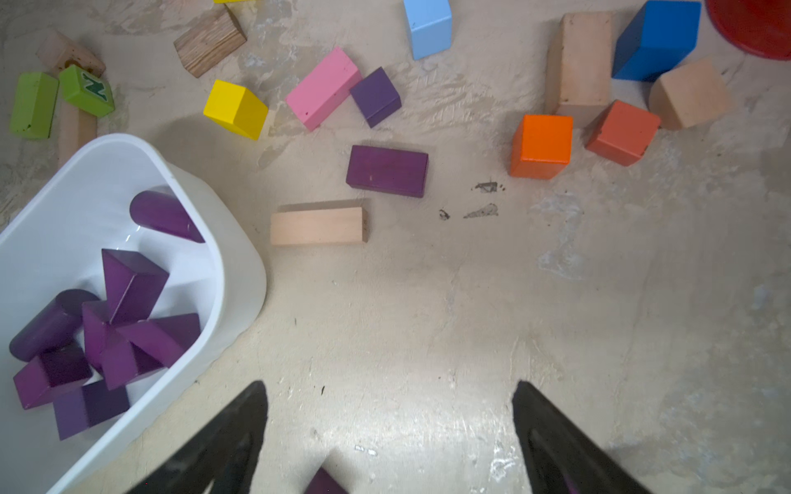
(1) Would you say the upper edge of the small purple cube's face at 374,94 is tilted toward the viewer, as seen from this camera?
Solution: no
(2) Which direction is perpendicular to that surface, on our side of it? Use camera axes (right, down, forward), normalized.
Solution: [-0.16, -0.09, -0.98]
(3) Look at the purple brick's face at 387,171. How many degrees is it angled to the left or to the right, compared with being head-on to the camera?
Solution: 11 deg left
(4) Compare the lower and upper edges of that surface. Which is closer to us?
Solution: lower
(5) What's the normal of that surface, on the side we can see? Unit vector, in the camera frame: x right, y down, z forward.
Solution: [-0.16, -0.08, -0.98]
